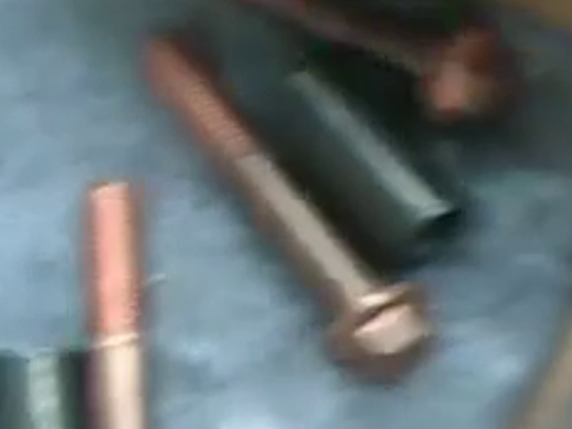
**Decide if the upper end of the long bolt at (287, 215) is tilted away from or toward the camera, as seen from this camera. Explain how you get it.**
Ends: upper (148, 41); lower (410, 369)
Axis, lower to upper (right, down, forward): [-0.51, -0.69, 0.52]
Result: away

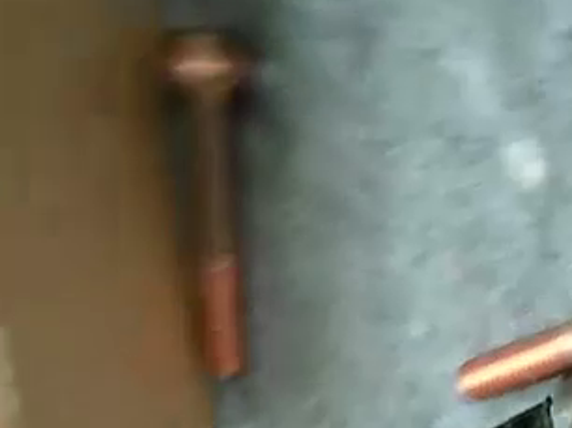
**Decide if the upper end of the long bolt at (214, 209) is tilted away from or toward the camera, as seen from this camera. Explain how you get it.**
Ends: upper (204, 32); lower (224, 378)
Axis, lower to upper (right, down, forward): [-0.01, -0.95, -0.32]
Result: toward

